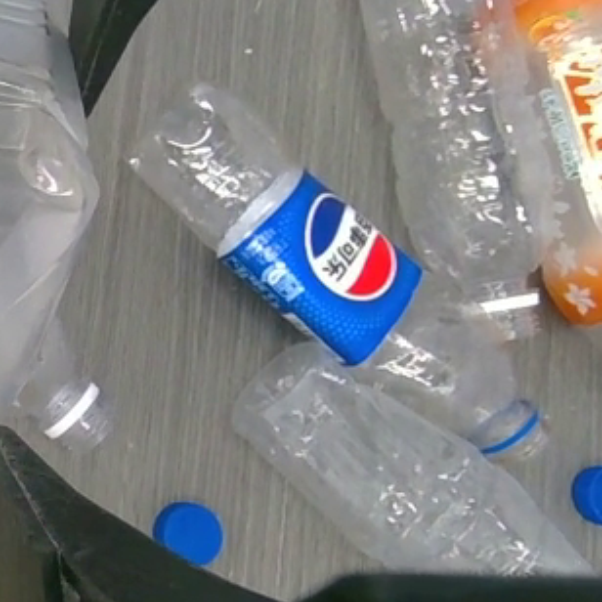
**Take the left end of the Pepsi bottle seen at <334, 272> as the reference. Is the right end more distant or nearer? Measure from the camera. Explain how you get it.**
Ends: right <539, 451>; left <159, 120>
Axis, left to right (right, down, forward): (0.69, 0.66, 0.29)
Result: more distant

